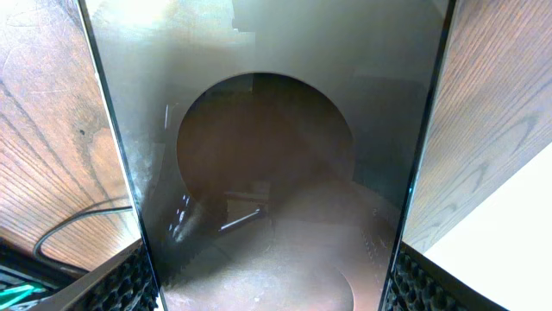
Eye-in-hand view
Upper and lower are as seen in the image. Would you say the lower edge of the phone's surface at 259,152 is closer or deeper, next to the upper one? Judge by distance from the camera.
deeper
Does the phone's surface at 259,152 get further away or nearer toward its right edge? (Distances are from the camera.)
nearer
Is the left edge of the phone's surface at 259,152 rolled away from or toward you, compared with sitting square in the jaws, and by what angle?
4 degrees away from me
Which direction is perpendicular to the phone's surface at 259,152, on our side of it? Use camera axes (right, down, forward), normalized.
(-0.08, 0.41, -0.91)
